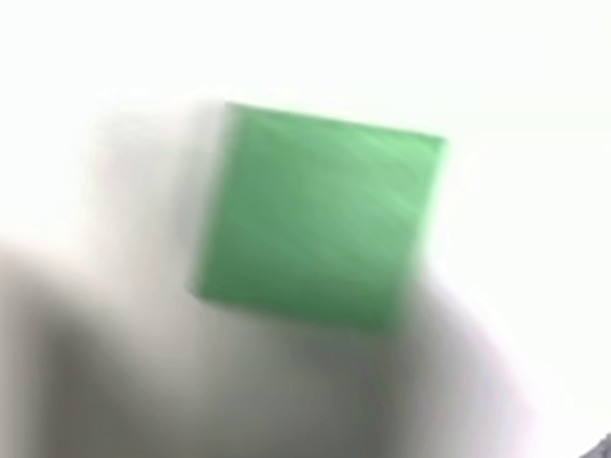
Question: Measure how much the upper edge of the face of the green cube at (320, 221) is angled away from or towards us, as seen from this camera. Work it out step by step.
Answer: Normal (right, down, forward): (0.06, 0.13, -0.99)
Result: 7 degrees towards us

